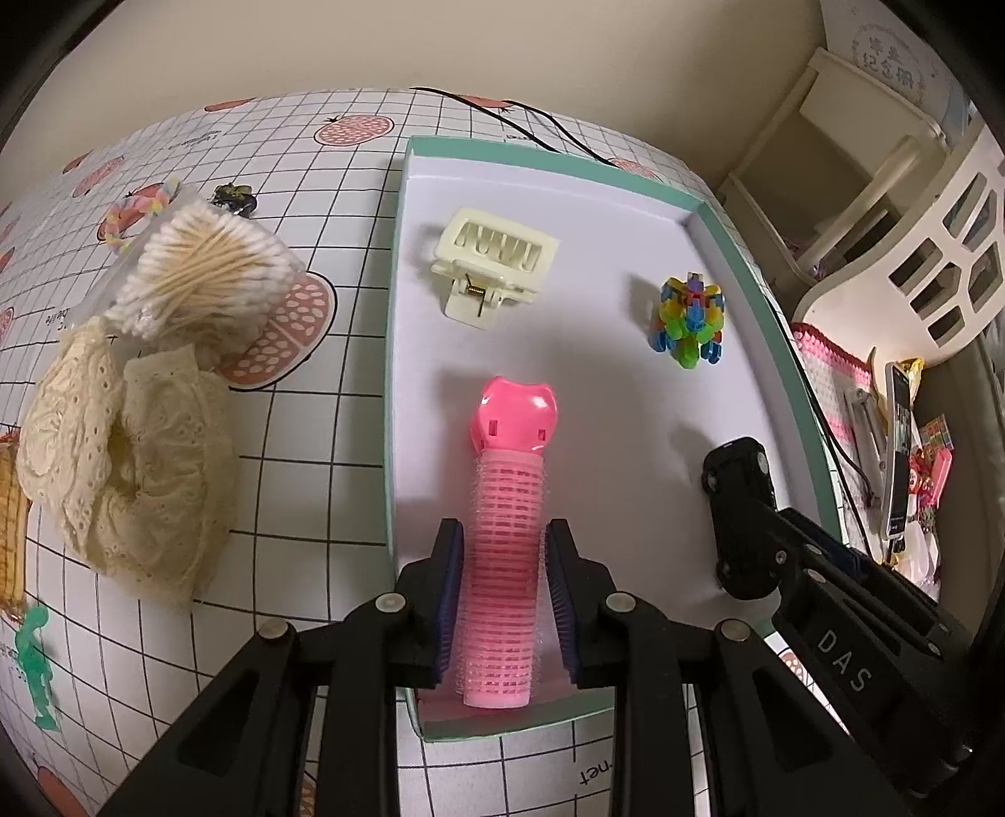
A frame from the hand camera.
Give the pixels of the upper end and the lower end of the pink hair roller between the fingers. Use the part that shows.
(x=518, y=378) and (x=492, y=708)

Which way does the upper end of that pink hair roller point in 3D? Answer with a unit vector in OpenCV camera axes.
x=0.08, y=-0.90, z=0.42

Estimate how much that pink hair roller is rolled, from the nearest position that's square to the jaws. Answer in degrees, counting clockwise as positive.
5

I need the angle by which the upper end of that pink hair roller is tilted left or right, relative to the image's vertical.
right by 4 deg

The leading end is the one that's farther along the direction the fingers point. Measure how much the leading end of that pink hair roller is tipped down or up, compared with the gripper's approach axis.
up by 53 deg

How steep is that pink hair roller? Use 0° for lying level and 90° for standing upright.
2 deg

